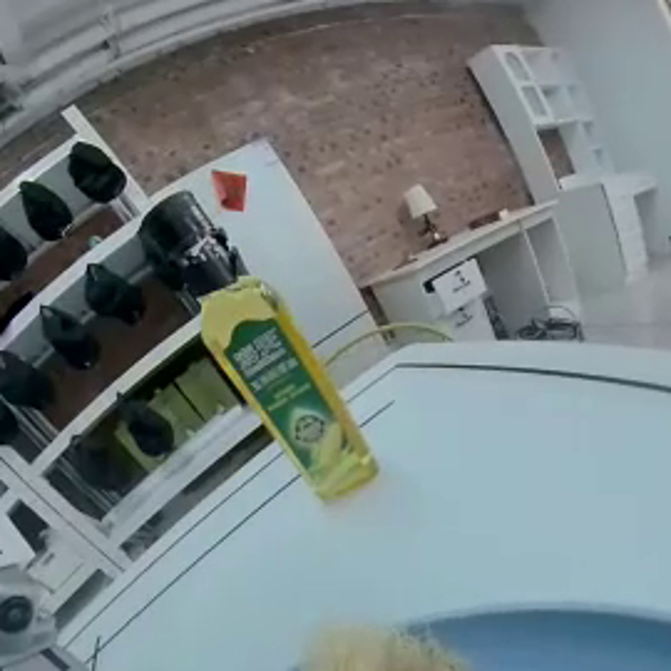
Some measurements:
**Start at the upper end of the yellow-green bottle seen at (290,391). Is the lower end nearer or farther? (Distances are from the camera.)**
farther

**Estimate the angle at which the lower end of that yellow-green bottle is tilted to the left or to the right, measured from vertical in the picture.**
right by 34 degrees

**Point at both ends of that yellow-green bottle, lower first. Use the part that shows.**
(354,489) and (217,288)

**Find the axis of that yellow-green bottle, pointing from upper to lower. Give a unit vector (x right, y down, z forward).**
(0.51, 0.85, 0.14)

